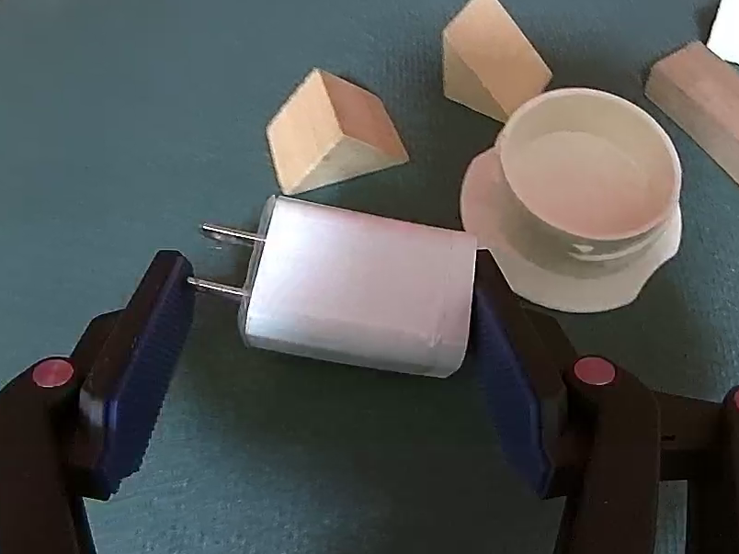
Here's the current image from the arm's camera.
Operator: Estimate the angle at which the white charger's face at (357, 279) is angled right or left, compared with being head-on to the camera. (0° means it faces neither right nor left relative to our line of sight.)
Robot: 6° right
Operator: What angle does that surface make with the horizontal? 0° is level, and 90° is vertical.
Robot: 14°
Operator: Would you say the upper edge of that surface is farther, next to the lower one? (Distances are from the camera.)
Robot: Yes
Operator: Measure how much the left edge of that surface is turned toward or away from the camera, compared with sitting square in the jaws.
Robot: 2° toward the camera
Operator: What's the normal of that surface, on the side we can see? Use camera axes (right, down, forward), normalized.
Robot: x=0.11, y=-0.30, z=-0.95
